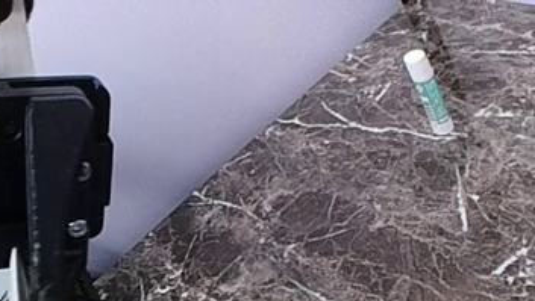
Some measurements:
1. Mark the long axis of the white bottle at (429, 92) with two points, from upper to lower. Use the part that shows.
(411, 50) and (445, 134)
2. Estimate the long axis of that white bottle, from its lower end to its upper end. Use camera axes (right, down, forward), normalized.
x=-0.47, y=-0.75, z=-0.47
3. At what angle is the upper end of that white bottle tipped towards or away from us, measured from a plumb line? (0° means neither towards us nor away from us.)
away by 1°
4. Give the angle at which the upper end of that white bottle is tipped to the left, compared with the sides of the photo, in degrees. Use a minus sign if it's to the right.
22
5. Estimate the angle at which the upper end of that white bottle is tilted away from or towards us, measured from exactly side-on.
towards by 30°
